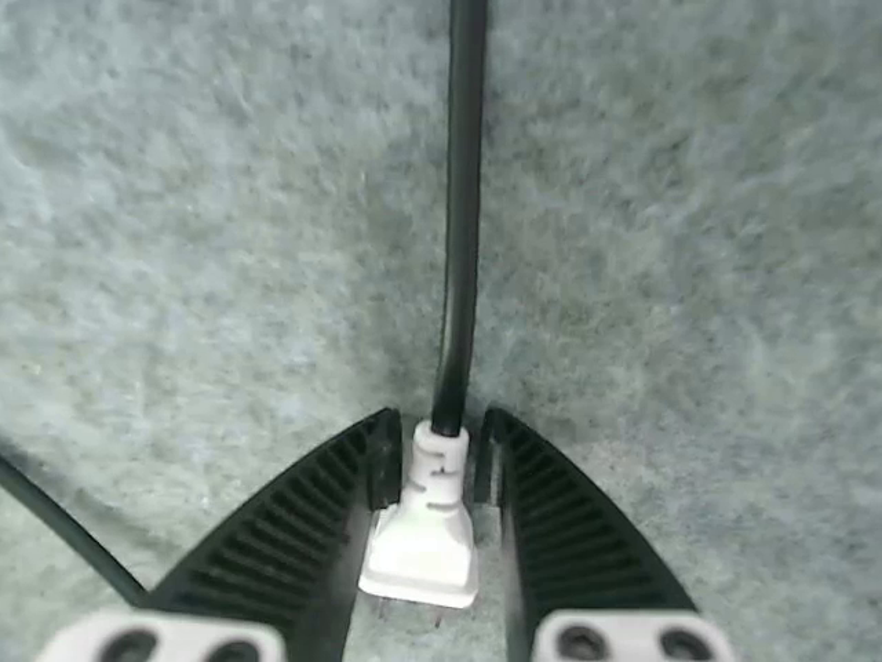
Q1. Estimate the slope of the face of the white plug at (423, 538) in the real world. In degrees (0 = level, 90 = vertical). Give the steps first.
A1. Normal (right, down, forward): [-0.13, 0.32, -0.94]
Up: [-0.07, 0.37, -0.93]
Result: 5°.

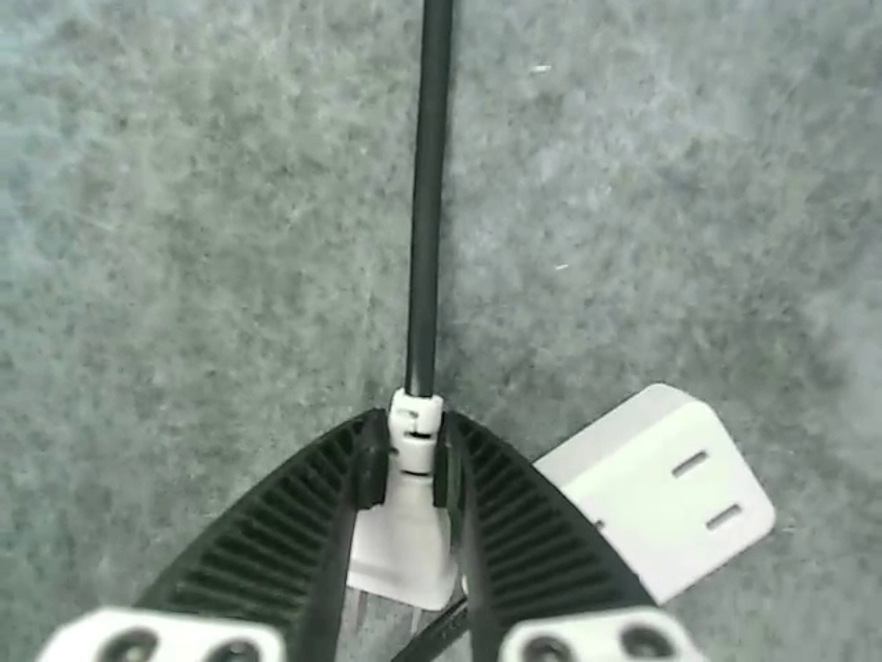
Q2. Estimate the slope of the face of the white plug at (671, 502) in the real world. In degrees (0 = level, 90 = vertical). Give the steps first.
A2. Normal (right, down, forward): [-0.01, 0.14, -0.99]
Up: [0.01, 0.22, -0.98]
Result: 5°.

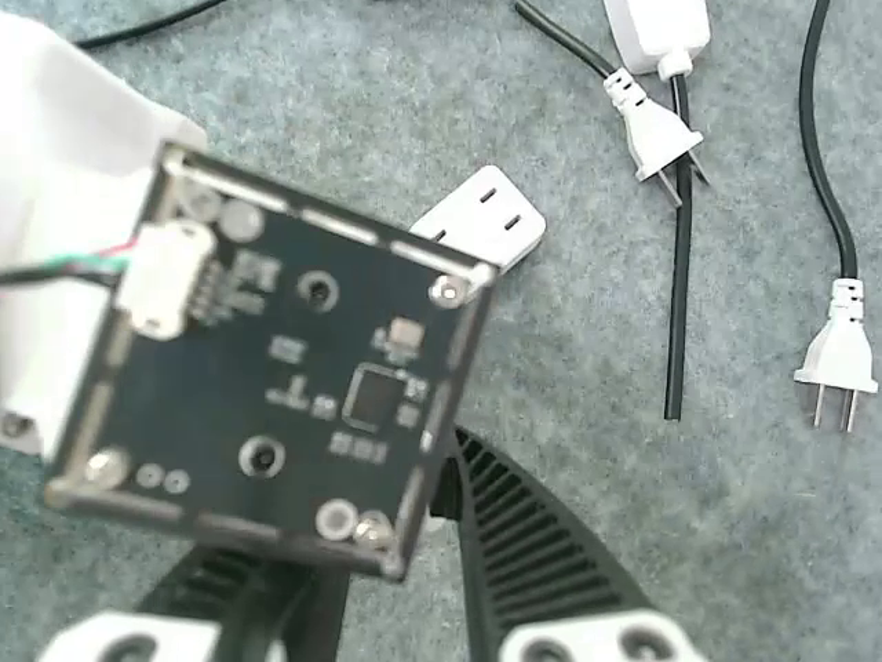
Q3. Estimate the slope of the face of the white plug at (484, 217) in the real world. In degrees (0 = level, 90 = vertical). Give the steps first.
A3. Normal (right, down, forward): [0.06, -0.18, -0.98]
Up: [0.11, -0.17, -0.98]
Result: 3°.

